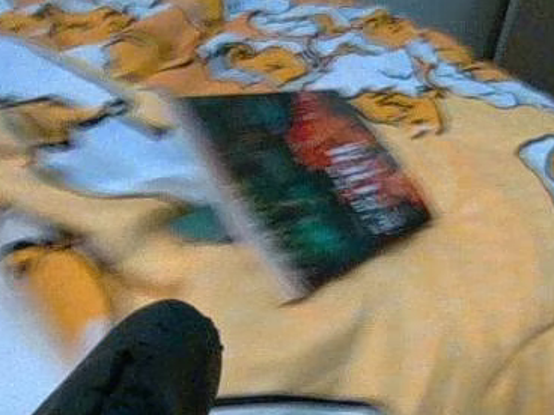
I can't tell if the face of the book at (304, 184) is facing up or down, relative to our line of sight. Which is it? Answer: Up
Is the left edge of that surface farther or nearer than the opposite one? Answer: Nearer
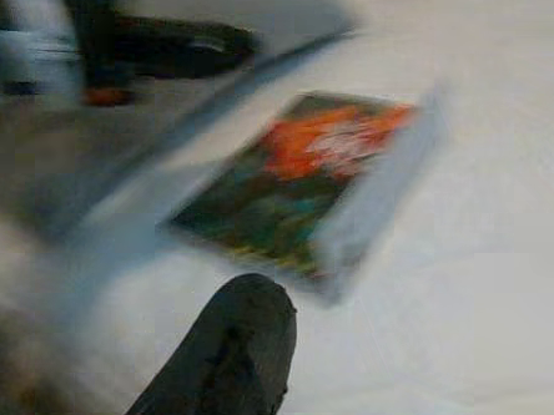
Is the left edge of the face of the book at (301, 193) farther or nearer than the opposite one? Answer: Farther
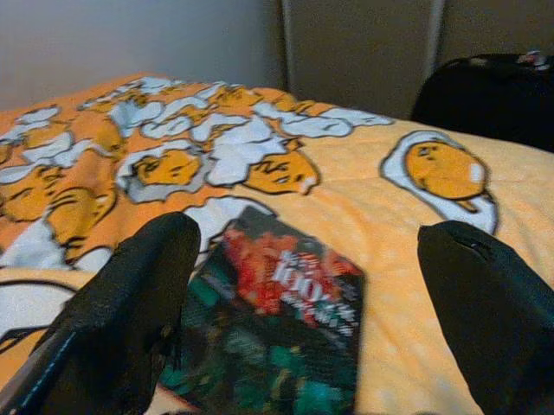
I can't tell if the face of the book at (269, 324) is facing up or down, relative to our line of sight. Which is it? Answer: Up
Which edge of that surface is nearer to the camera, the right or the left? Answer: Left
